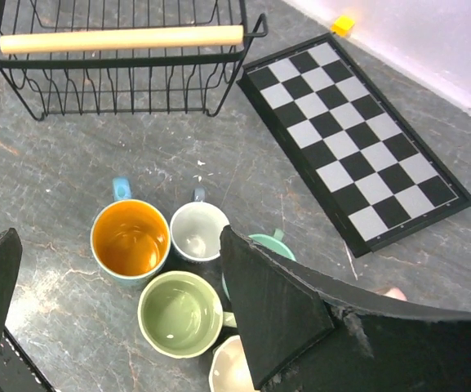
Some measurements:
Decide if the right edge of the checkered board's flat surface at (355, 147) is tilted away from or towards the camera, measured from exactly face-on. Away from the camera.
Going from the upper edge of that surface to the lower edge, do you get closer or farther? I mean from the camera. Closer.
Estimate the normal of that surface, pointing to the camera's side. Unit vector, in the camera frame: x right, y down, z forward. [0.24, -0.36, -0.90]
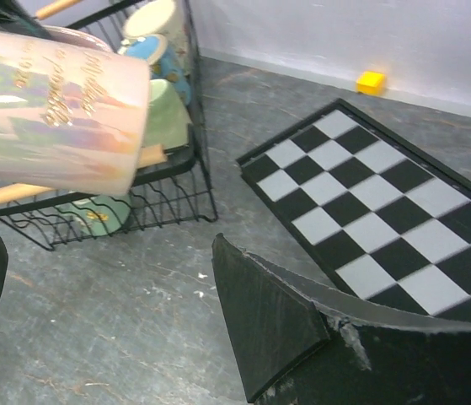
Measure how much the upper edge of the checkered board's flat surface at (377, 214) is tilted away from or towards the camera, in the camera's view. 31° away from the camera.
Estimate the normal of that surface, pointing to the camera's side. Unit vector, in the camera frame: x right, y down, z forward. [-0.18, -0.54, -0.82]
